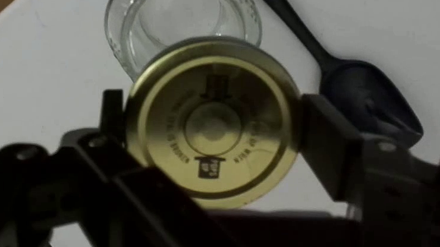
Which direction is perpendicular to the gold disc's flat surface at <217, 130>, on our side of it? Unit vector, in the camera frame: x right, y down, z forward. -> x=0.15, y=0.26, z=-0.96
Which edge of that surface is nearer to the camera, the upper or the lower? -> upper
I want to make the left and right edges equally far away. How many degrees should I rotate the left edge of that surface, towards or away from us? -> turn it away from us by 8°
